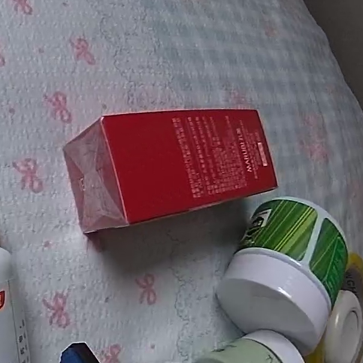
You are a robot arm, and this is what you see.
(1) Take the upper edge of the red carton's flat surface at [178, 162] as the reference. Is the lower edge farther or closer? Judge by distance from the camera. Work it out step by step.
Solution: Normal (right, down, forward): x=0.64, y=-0.18, z=-0.75
Result: Closer
